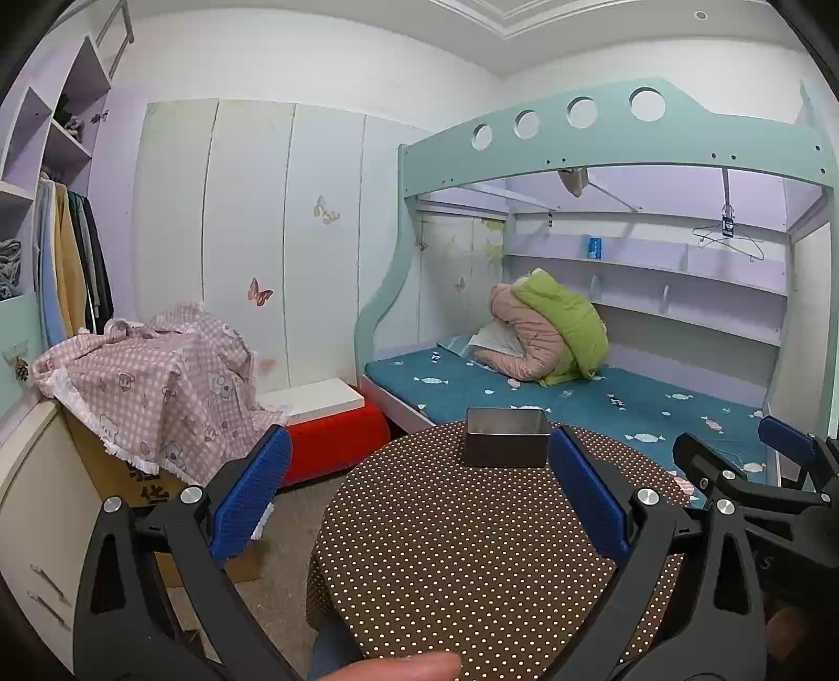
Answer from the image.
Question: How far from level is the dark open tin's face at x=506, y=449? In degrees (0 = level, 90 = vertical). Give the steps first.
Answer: Normal (right, down, forward): [-0.14, 0.27, -0.95]
Up: [0.00, -0.97, -0.26]
Result: 89 degrees

